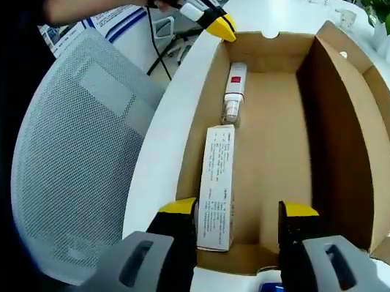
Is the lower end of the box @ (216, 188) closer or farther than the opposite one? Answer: Closer
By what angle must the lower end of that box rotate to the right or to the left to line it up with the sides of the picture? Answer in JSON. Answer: {"turn": "right", "degrees": 3}
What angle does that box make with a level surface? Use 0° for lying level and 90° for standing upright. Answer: 1°
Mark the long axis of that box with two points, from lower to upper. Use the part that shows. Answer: (214, 251) and (221, 124)
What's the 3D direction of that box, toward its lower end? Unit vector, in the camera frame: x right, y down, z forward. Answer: [-0.14, 0.92, -0.37]
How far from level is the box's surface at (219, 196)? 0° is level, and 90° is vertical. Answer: 3°
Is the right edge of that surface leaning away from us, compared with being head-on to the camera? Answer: No
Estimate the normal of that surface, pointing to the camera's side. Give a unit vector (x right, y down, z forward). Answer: [-0.30, -0.39, -0.87]
